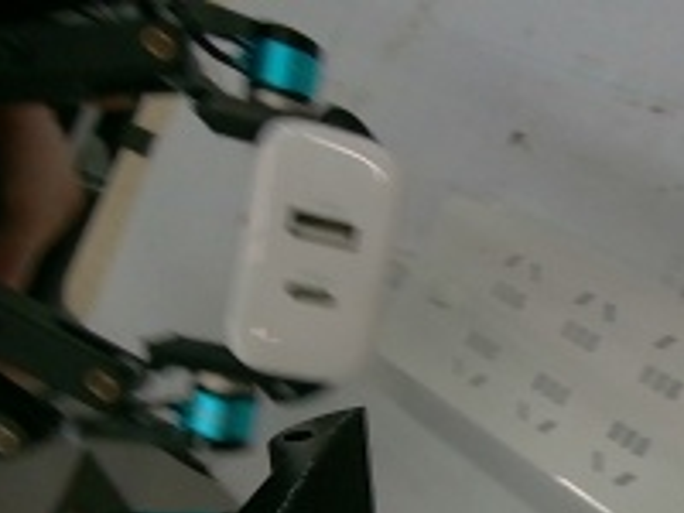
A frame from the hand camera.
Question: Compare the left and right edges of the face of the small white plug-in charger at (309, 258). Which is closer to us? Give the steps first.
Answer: Normal (right, down, forward): x=0.19, y=0.00, z=-0.98
Result: the left edge

